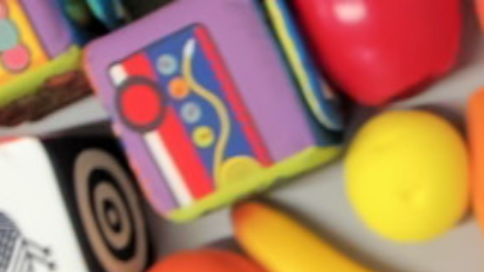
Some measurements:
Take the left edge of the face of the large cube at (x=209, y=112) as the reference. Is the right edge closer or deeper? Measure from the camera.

Closer

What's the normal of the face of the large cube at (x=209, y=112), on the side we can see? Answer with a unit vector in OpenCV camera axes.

(-0.25, 0.02, -0.97)

